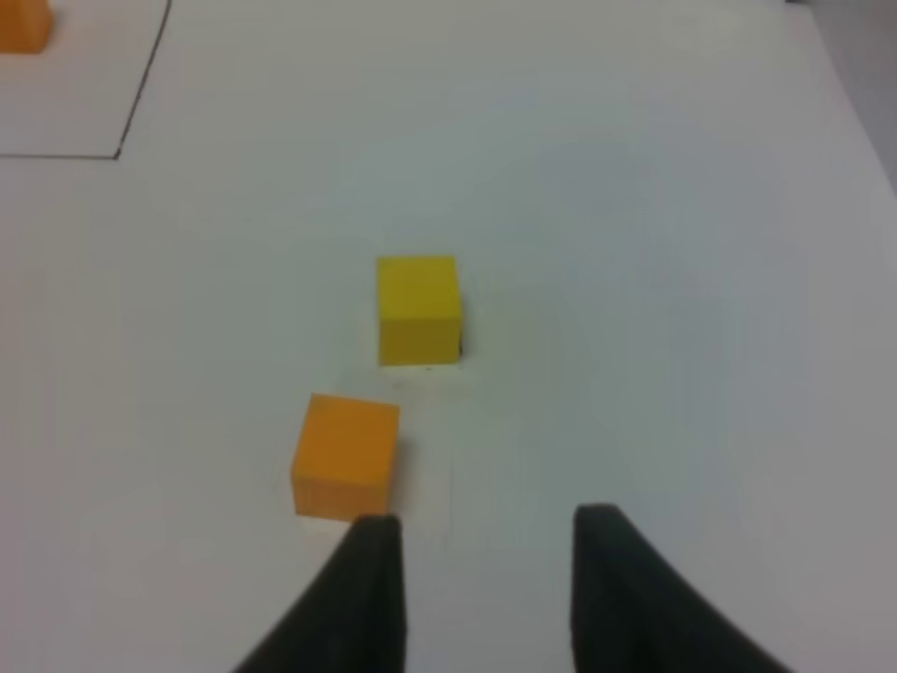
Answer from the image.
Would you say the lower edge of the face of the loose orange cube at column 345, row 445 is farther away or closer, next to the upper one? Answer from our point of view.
closer
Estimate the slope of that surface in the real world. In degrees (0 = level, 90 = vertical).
1 degree
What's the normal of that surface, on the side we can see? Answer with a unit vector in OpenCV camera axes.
(0.07, -0.62, -0.78)
